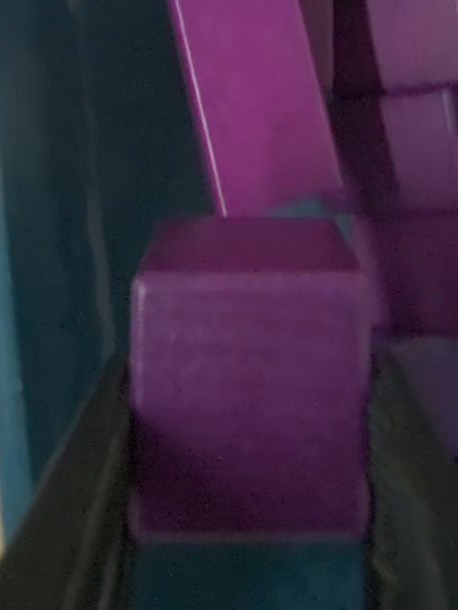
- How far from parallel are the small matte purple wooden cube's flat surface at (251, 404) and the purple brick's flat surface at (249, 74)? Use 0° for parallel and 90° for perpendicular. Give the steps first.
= Normal (right, down, forward): (0.00, 0.31, -0.95)
Other normal: (0.15, 0.24, -0.96)
Result: 9°
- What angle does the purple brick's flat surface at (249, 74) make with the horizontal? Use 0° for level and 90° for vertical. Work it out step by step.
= Normal (right, down, forward): (0.15, 0.24, -0.96)
Up: (0.16, 0.23, -0.96)
Result: 1°
